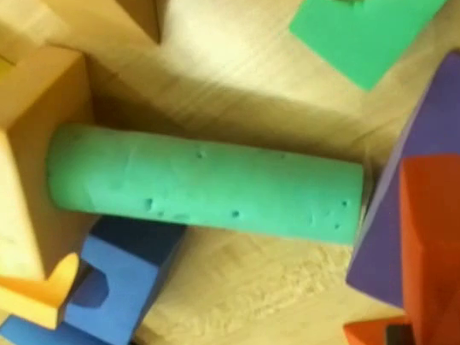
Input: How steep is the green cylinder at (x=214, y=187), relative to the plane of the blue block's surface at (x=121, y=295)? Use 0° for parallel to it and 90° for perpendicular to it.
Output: 7°
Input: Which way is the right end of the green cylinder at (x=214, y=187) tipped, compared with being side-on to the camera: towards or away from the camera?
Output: towards
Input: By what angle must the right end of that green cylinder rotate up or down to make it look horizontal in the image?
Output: turn it 8° up
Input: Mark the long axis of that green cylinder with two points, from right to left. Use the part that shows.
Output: (x=361, y=207) and (x=46, y=164)
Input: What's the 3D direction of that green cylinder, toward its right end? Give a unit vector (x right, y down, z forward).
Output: (0.98, 0.12, -0.18)
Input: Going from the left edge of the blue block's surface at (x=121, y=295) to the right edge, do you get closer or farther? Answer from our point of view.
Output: closer
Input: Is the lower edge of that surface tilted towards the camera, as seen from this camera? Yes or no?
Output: no
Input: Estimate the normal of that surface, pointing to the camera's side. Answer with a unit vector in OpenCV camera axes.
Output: (-0.33, 0.51, -0.80)
